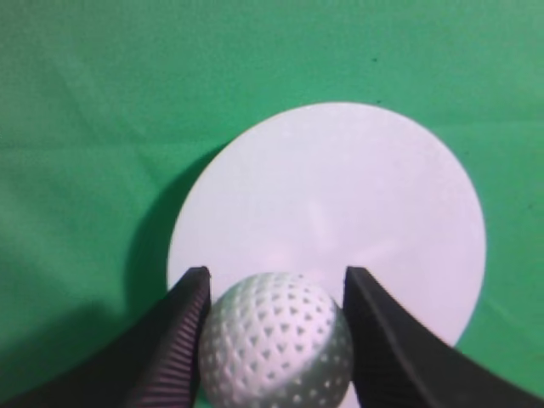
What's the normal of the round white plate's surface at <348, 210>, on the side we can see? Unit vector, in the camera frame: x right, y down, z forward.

[0.07, 0.17, -0.98]

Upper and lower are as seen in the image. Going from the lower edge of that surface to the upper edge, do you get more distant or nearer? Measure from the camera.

Nearer.

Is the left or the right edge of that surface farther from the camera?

Right.

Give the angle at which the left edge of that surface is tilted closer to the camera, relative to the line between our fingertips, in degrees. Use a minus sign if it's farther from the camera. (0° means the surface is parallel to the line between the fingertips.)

4

